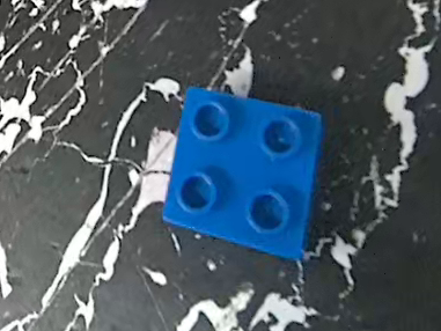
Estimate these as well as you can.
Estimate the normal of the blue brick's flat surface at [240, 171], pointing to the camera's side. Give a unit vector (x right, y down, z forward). x=-0.15, y=-0.14, z=-0.98
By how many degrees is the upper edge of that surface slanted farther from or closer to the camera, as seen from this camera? Farther by 8 degrees
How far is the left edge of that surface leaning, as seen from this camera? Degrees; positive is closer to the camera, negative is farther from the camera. -8
